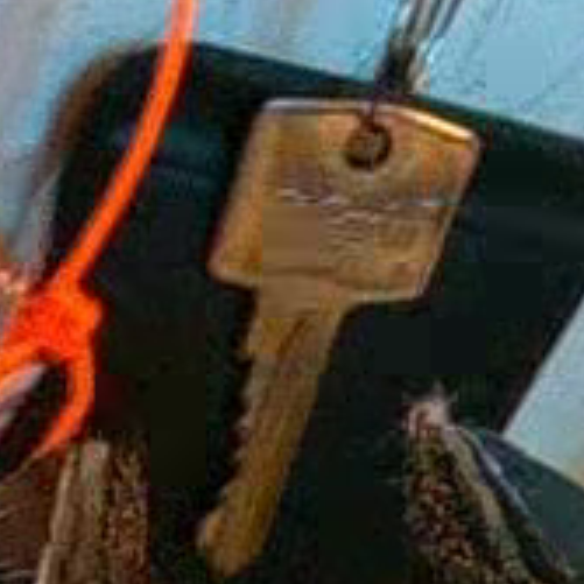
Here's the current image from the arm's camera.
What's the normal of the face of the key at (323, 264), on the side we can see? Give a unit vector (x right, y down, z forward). x=0.45, y=0.49, z=-0.75
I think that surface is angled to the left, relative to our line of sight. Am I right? no
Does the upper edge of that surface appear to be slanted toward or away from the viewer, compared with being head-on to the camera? toward
